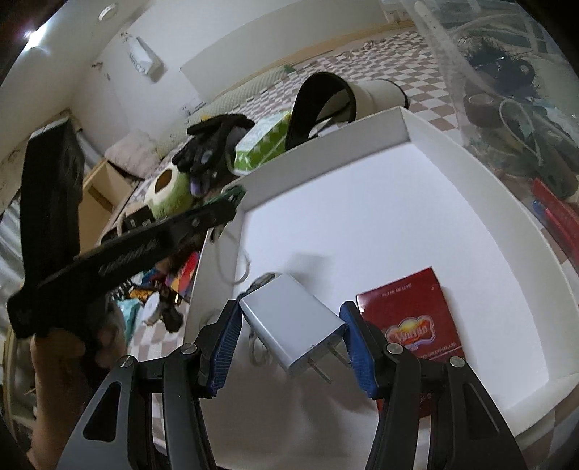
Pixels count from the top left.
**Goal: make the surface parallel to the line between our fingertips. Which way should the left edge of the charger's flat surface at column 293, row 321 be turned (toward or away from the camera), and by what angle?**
Turn it 4° toward the camera

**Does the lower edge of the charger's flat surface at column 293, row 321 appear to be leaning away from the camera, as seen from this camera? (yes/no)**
No

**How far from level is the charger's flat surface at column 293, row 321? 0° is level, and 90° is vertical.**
27°

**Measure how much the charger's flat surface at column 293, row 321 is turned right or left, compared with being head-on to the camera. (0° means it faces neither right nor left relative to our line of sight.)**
4° left

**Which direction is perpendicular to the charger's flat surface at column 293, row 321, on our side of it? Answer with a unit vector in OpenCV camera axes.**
(-0.07, -0.80, -0.59)

